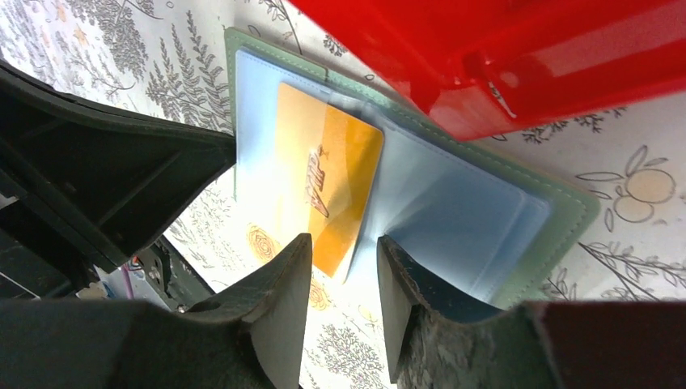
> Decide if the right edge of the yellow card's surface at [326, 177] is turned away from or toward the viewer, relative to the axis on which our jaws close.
Toward
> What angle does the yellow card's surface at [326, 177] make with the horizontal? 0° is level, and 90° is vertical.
2°
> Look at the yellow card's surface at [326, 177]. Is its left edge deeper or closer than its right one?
Deeper
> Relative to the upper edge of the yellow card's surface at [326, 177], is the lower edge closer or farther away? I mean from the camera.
Farther away
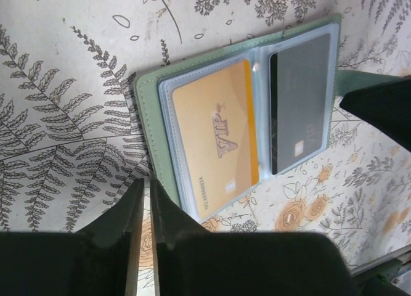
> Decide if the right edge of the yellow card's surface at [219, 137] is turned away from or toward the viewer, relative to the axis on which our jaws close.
Away
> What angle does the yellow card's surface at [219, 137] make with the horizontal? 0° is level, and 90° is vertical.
1°
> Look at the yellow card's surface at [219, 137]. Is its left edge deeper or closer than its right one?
Closer
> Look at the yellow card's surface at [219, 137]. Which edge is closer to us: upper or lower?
Upper
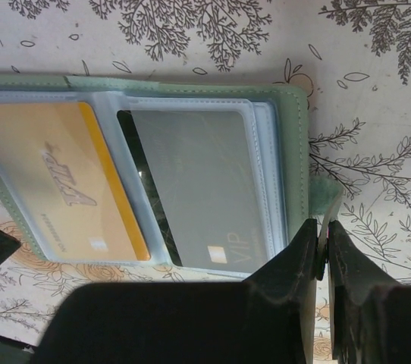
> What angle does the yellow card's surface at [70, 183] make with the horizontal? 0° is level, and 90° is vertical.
3°
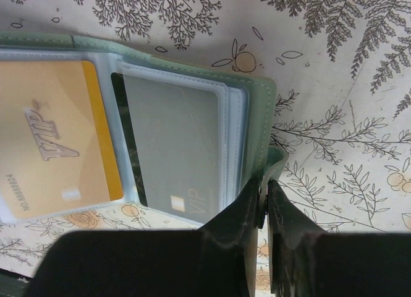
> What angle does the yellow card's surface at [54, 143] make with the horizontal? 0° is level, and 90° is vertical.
16°
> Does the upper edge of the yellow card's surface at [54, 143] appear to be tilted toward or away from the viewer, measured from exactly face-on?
Toward
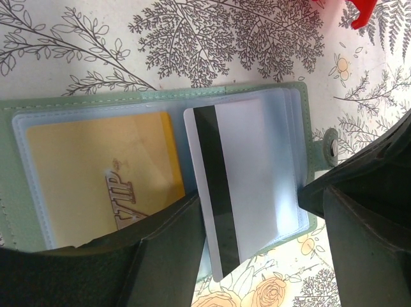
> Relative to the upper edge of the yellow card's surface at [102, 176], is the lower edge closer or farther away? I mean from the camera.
Farther away
